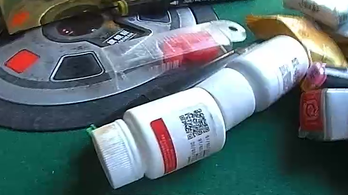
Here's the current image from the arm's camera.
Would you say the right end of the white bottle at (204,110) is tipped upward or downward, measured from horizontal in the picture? upward
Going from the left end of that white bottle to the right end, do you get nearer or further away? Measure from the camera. further away
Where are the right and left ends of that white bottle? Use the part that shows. (304,48) and (105,174)
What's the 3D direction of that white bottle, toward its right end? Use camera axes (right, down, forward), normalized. x=0.76, y=-0.44, z=0.47
